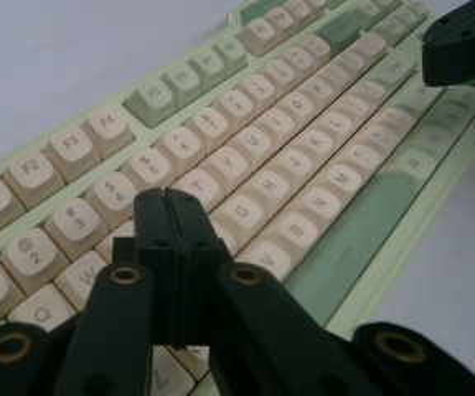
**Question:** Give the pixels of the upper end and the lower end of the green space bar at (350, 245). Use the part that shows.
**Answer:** (404, 175) and (300, 310)

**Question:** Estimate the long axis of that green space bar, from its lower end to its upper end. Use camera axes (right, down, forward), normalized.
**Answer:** x=0.57, y=-0.54, z=0.62

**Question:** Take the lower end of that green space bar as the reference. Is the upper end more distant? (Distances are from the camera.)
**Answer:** yep

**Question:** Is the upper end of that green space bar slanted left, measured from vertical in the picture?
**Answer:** nope

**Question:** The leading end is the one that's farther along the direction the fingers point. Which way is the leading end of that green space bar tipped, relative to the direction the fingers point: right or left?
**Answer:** right

